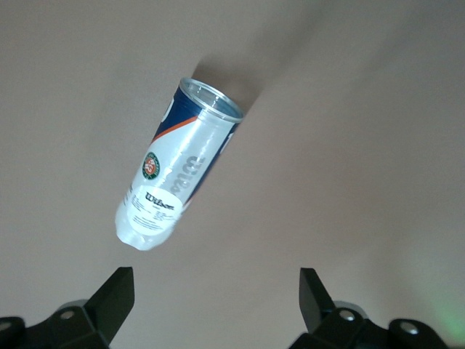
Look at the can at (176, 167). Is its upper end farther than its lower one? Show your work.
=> Ends: upper (215, 89); lower (135, 248)
Axis, lower to upper (right, down, forward): [0.48, -0.77, -0.42]
Result: No
